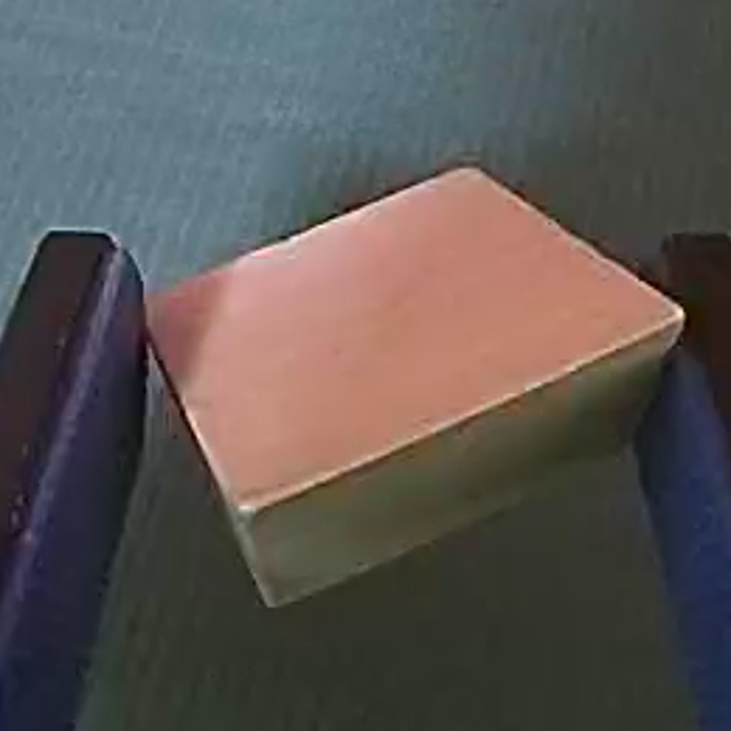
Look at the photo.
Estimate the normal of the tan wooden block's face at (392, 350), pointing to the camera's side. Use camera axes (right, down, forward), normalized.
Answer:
(-0.17, -0.76, -0.63)
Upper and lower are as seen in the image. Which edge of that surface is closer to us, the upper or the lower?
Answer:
lower
